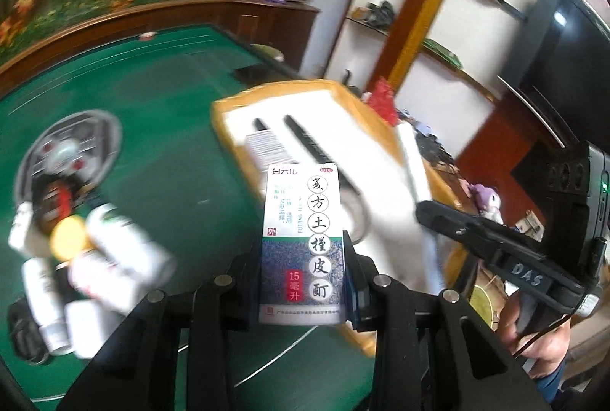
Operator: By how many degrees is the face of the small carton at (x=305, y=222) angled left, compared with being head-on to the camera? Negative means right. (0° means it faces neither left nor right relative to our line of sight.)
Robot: 2
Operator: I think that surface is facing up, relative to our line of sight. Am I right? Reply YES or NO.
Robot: YES
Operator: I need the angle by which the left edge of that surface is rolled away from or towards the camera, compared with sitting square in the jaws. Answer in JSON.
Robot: {"direction": "away", "degrees": 3}
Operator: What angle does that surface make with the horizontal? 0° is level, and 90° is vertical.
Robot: 21 degrees
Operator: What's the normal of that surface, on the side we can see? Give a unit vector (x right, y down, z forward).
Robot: x=-0.03, y=-0.40, z=-0.92
